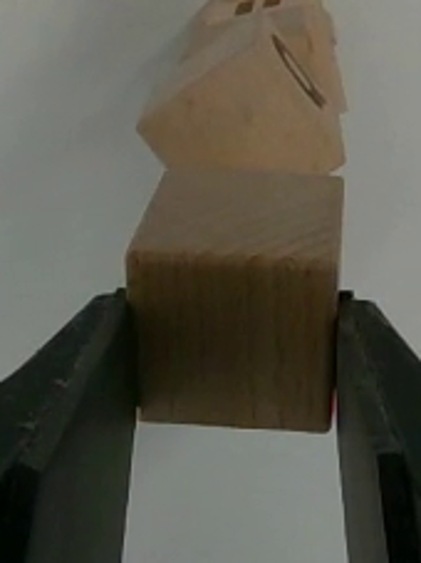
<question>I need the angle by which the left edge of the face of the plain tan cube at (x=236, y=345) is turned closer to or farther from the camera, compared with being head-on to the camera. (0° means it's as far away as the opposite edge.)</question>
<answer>6° farther</answer>
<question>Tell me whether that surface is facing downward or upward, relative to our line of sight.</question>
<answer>Down</answer>
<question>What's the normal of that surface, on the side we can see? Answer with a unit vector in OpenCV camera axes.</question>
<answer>x=-0.12, y=0.44, z=-0.89</answer>
